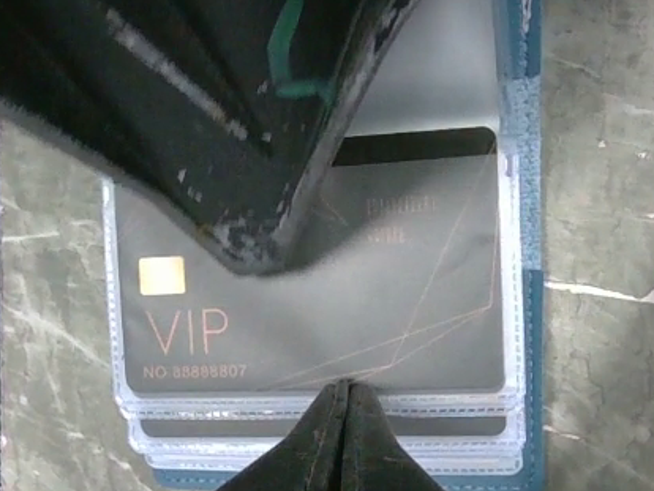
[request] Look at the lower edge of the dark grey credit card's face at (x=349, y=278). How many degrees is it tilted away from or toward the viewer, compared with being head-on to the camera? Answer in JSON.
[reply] {"direction": "away", "degrees": 4}
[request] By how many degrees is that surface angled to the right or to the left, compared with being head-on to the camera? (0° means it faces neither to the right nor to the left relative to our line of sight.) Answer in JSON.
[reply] {"direction": "left", "degrees": 6}
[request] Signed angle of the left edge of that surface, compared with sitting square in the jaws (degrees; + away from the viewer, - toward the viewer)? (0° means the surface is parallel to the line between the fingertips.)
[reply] 4
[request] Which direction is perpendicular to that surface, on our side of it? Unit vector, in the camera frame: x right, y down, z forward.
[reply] [-0.14, 0.01, -0.99]
